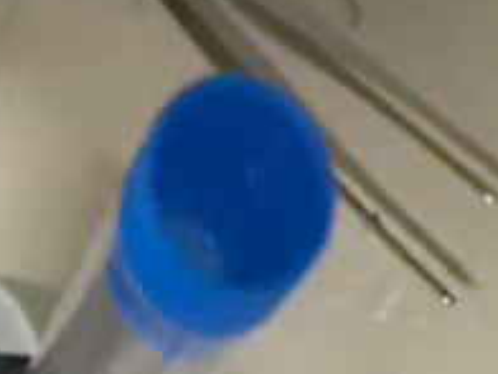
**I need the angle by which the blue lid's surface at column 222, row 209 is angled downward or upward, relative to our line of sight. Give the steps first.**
Normal (right, down, forward): x=0.07, y=0.11, z=-0.99
Result: 7 degrees down

